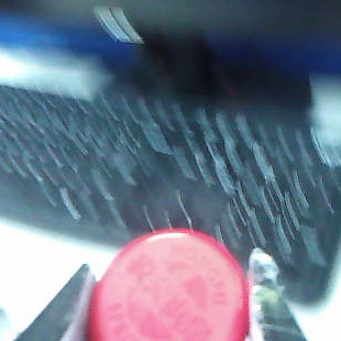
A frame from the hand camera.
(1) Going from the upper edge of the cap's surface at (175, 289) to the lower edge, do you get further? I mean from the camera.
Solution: No.
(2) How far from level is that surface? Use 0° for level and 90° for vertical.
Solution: 7 degrees.
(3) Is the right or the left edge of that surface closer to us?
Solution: The right edge.
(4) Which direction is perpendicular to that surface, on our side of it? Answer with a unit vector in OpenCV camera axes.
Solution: (-0.13, -0.65, -0.75)
